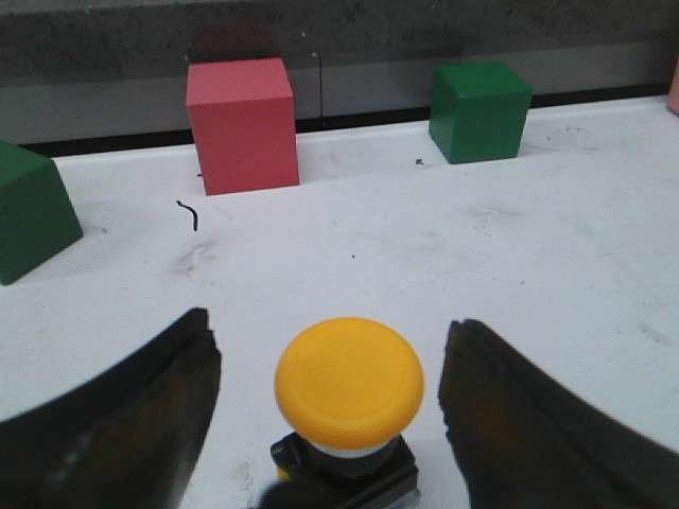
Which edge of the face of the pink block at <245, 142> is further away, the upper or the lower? lower
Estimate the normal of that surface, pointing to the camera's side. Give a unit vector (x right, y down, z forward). (0.19, 0.65, -0.74)
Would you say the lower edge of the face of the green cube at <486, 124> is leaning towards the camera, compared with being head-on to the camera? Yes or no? no
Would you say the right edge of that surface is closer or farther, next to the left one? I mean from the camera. farther
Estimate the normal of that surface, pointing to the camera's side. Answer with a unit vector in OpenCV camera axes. (0.15, 0.64, -0.75)
